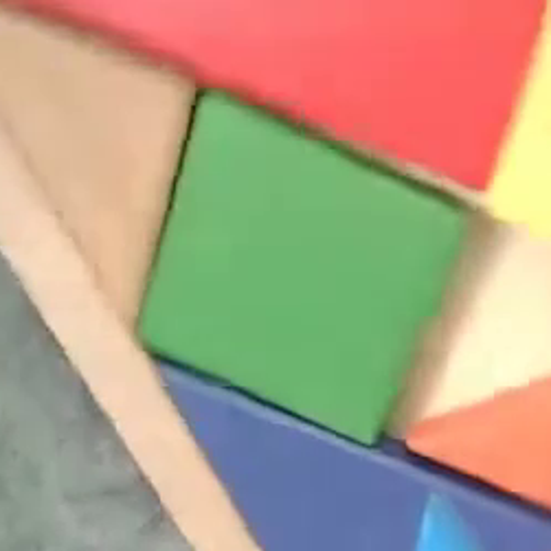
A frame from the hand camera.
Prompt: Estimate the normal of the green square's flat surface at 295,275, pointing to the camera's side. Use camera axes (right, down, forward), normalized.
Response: x=-0.30, y=0.26, z=-0.92

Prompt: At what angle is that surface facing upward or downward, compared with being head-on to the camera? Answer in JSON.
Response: {"direction": "down", "degrees": 15}

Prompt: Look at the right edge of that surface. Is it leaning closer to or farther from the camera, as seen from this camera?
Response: closer

